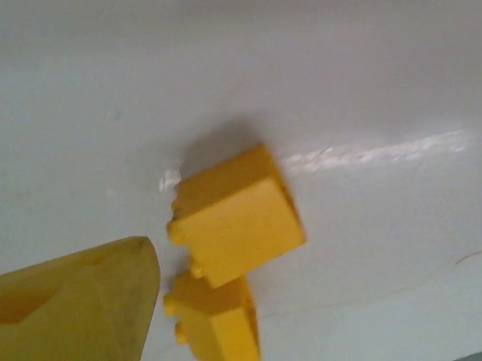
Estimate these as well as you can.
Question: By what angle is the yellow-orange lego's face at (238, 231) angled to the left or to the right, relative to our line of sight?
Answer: 3 degrees to the right

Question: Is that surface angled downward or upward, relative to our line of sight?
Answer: downward

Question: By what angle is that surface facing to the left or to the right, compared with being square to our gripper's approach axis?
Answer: 13 degrees to the right

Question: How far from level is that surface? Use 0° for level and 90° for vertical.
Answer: 1 degree

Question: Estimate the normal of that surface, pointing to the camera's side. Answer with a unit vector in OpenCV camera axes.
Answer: [0.05, 0.43, -0.90]

